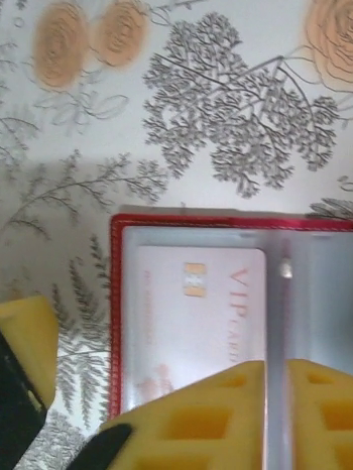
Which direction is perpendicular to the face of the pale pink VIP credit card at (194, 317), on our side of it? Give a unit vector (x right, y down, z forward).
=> (-0.65, 0.03, -0.76)
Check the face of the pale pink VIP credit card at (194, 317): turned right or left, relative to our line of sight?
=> left
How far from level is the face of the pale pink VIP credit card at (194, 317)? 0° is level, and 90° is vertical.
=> 1°
